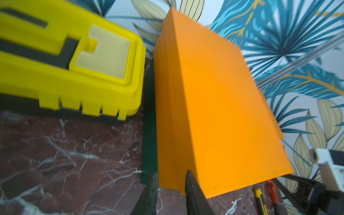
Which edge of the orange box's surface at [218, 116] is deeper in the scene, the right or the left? right
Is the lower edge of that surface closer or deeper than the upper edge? closer
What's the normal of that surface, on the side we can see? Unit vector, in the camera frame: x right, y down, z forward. x=0.47, y=-0.41, z=-0.78
